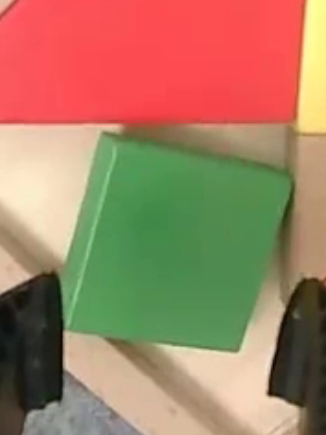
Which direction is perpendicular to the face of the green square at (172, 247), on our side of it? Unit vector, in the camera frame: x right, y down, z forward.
[0.15, 0.32, -0.94]
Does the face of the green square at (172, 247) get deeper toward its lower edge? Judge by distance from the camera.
yes
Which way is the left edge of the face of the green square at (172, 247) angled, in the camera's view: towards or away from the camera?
towards the camera
